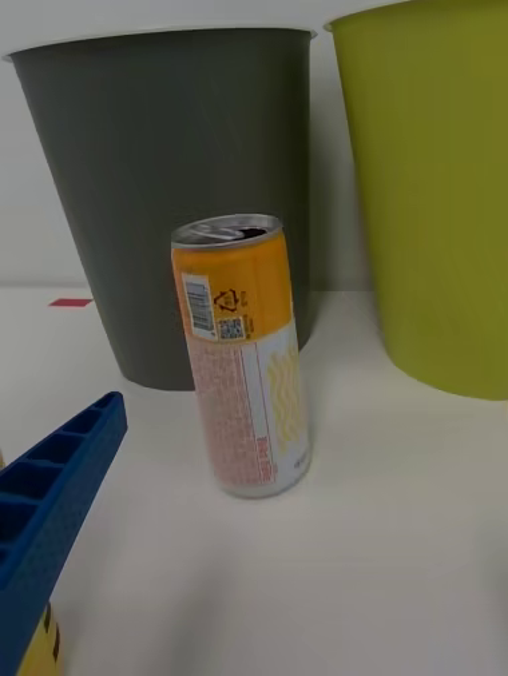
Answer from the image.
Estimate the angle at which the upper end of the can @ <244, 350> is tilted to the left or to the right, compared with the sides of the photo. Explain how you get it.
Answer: Ends: upper <225, 215>; lower <265, 496>
Result: left by 8°
